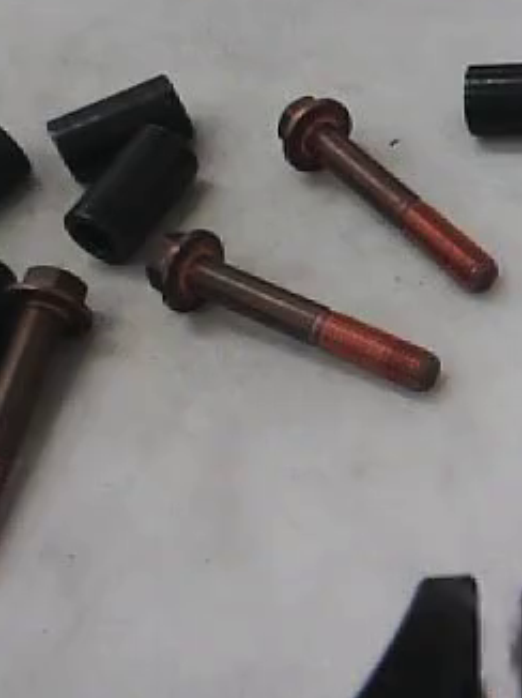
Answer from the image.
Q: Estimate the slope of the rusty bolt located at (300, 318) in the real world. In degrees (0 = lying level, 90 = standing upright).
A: 3°
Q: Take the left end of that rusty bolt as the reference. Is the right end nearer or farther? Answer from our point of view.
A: nearer
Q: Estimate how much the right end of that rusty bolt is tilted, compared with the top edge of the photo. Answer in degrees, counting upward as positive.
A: -23
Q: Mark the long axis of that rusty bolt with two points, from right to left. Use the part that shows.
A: (437, 377) and (154, 257)
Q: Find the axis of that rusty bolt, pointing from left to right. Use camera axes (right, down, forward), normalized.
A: x=0.78, y=0.35, z=-0.51
